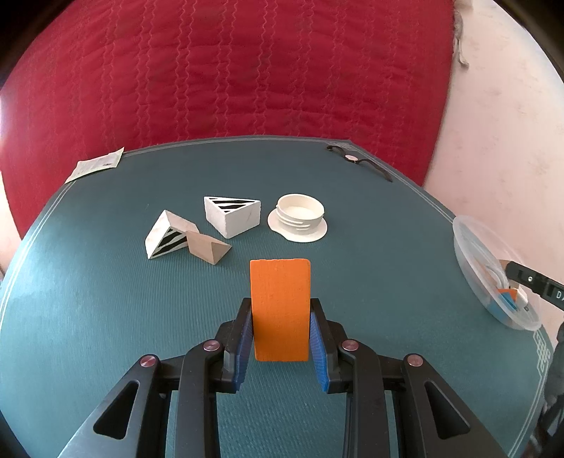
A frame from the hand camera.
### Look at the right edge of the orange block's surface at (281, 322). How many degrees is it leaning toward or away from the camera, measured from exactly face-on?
toward by 1 deg

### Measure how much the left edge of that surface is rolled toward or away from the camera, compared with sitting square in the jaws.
away by 1 deg

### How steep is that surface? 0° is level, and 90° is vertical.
55 deg

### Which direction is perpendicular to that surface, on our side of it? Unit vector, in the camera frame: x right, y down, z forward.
x=-0.01, y=0.05, z=-1.00

